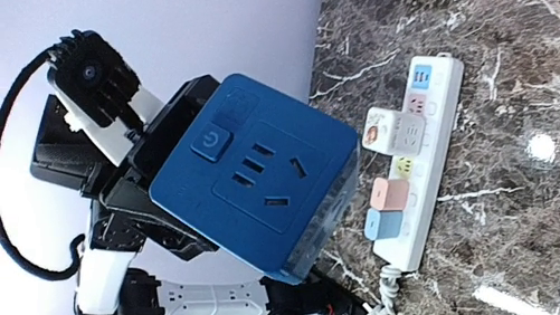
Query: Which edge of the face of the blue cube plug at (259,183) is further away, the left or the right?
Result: left
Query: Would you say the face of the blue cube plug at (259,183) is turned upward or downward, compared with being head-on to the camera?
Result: up
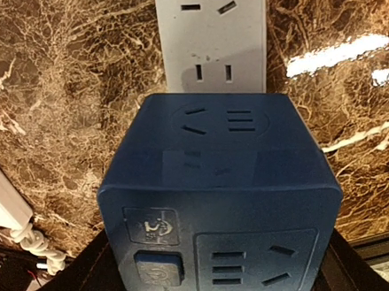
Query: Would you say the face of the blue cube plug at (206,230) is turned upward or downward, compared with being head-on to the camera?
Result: down
